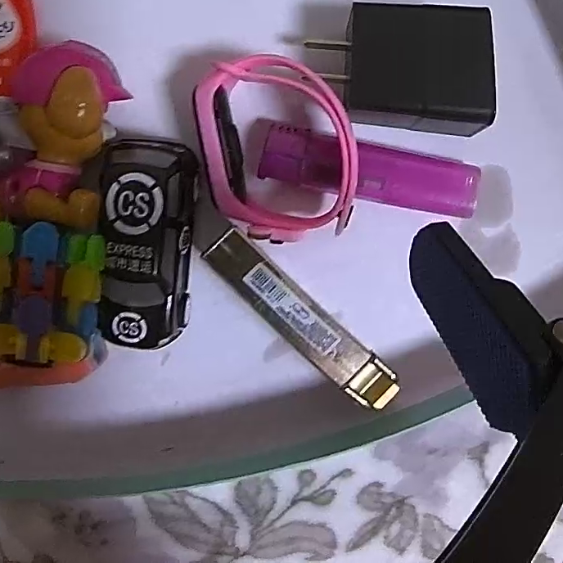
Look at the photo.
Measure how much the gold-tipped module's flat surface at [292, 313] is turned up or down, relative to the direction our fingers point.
Up by 34 deg.

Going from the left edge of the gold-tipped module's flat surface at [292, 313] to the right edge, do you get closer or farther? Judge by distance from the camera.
Farther.

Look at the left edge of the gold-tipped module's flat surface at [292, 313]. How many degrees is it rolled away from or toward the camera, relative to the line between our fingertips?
Away by 2 deg.

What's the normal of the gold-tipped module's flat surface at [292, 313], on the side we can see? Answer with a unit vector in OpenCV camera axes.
x=0.13, y=0.07, z=-0.99

